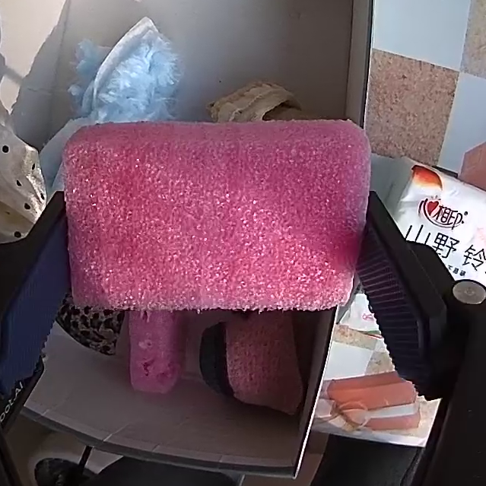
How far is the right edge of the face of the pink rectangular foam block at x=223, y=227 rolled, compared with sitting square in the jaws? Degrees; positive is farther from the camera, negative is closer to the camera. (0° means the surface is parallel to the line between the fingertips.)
-1
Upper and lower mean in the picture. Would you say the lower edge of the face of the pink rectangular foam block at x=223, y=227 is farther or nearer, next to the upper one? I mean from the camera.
Farther
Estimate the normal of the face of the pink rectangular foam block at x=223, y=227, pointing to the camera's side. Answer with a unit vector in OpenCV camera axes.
(0.04, 0.36, -0.93)
